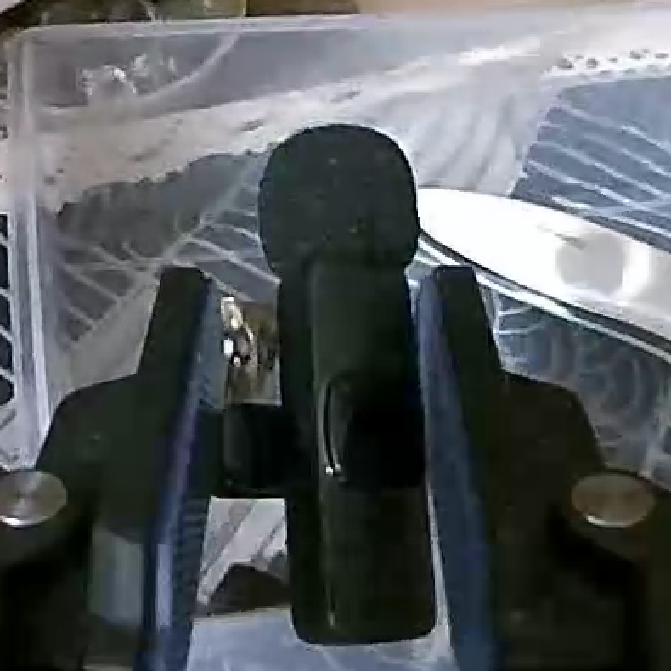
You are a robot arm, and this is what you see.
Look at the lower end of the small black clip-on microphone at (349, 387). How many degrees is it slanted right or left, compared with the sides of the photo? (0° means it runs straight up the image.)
right by 5°
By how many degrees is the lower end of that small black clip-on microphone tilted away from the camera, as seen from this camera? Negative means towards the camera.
-12
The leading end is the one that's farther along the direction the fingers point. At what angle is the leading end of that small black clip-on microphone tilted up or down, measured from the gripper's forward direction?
up by 45°
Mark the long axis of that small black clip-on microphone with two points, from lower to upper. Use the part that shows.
(370, 645) and (328, 126)
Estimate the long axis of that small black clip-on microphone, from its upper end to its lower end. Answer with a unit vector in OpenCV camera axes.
x=0.07, y=0.97, z=-0.24
